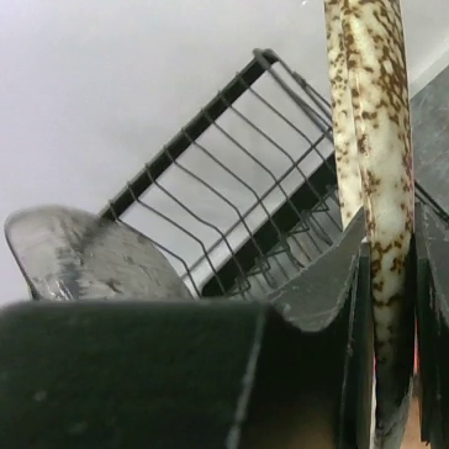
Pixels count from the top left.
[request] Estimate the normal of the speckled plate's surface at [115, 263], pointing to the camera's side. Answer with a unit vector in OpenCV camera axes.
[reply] (0.68, -0.68, -0.27)
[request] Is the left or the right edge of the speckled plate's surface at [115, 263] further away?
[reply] the right edge
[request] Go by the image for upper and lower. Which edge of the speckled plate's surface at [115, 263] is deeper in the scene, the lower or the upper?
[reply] the upper edge
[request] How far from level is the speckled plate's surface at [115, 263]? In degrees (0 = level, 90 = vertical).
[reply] 86°
